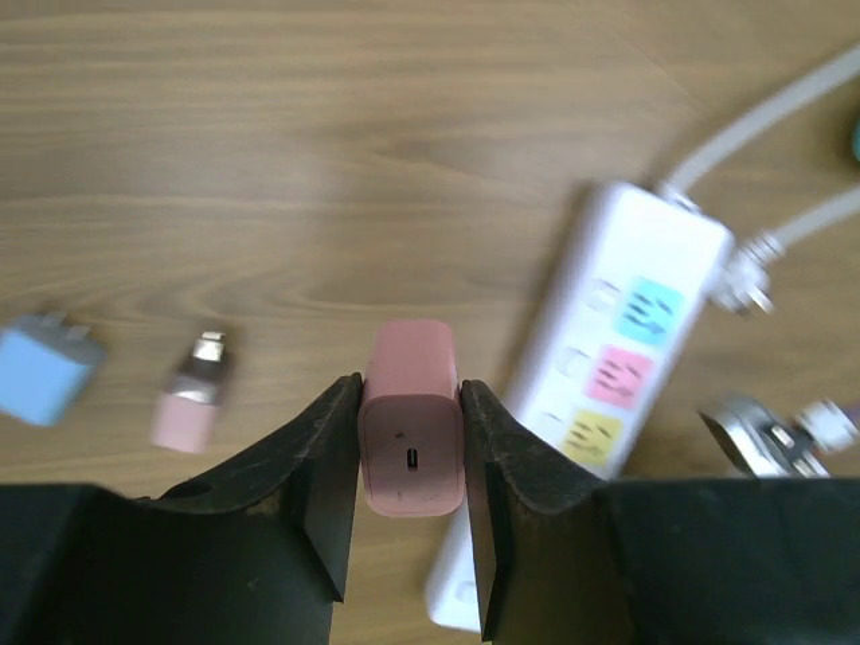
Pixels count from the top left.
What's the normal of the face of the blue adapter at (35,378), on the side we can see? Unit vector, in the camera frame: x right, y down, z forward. [0.17, 0.27, -0.95]
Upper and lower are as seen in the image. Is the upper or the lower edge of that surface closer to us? the upper edge
